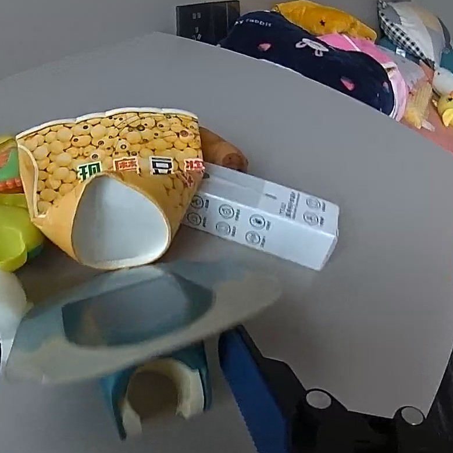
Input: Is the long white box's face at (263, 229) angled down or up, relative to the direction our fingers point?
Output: Down
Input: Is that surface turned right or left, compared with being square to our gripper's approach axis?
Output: Left
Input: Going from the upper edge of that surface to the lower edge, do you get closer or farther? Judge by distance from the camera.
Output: Farther
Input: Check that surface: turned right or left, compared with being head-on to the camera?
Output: Left
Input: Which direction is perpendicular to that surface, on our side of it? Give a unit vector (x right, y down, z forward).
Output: [-0.27, 0.57, -0.78]
